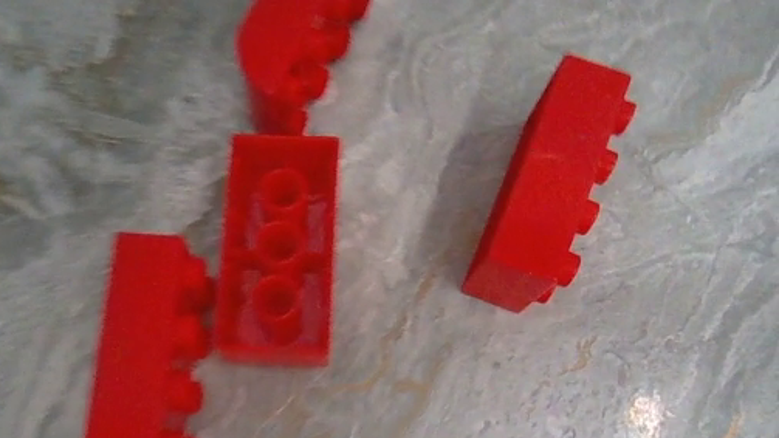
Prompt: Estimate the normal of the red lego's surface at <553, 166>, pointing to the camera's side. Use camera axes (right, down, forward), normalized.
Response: x=0.13, y=-0.37, z=-0.92

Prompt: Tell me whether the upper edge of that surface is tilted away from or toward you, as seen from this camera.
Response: away

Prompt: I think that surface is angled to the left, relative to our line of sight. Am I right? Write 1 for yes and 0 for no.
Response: 0

